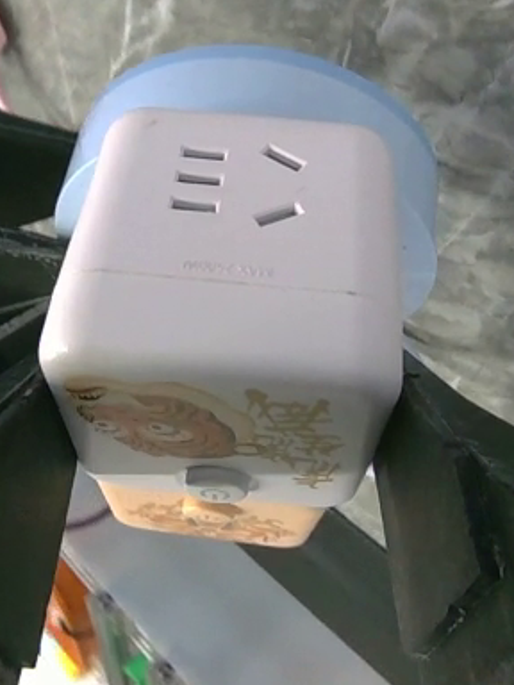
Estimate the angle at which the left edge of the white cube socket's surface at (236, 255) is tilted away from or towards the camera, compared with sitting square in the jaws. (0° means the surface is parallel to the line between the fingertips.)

towards by 3°

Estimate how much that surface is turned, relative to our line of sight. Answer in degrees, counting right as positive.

2

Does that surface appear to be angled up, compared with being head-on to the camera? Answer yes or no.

yes

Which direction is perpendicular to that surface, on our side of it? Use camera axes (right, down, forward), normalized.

x=0.04, y=-0.52, z=-0.85

